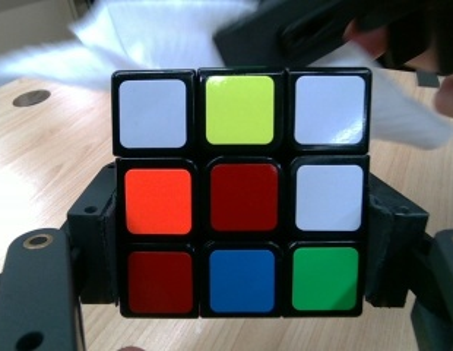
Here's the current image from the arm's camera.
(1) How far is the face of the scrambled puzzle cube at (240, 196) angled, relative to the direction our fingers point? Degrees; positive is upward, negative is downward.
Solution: 12
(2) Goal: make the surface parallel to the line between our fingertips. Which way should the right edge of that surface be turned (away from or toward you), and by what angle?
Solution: turn it 2° away from me
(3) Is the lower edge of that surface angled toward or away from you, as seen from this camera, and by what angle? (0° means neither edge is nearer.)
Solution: 9° away
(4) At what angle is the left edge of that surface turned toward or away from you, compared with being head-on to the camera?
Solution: 6° toward
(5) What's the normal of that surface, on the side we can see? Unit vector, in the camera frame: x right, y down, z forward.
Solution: [0.06, 0.09, -0.99]
